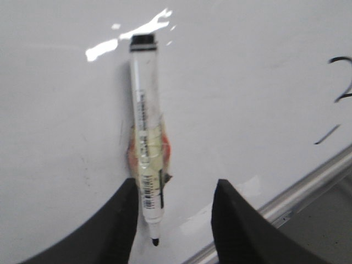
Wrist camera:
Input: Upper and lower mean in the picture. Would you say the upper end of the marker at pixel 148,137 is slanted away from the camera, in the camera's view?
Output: no
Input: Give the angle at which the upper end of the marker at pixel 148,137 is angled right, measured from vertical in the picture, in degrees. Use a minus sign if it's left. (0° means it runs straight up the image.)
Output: -3
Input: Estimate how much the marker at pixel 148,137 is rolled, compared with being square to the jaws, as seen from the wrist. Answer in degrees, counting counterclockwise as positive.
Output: 4
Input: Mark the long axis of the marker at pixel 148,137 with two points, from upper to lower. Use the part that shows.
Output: 141,34 and 154,245
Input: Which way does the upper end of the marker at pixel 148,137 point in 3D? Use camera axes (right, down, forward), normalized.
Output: x=-0.02, y=-0.93, z=-0.36
